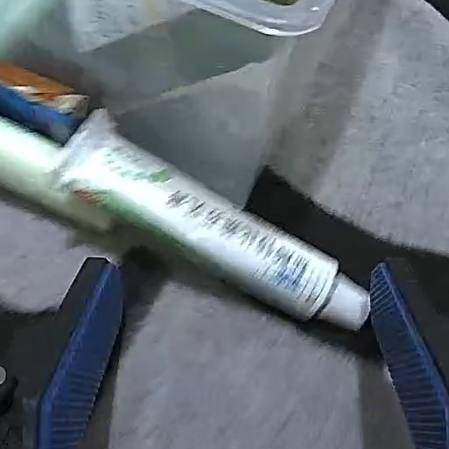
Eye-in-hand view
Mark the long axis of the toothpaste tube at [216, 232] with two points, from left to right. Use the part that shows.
[69, 140] and [365, 319]
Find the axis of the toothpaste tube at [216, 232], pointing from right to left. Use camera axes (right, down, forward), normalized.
(-0.85, -0.52, -0.03)
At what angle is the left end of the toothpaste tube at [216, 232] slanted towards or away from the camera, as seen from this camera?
1 degree towards the camera
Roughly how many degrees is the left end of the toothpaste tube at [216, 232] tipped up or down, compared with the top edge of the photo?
31 degrees up
